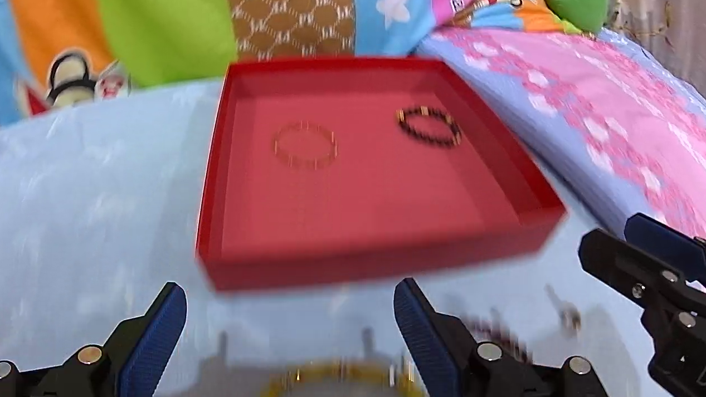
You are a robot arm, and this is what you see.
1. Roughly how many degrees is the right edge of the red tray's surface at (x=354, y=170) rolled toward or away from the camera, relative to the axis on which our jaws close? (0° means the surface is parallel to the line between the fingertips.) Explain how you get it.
Normal (right, down, forward): x=0.10, y=-0.68, z=-0.73
Line between the fingertips: x=0.98, y=0.00, z=0.20
Result: 3 degrees toward
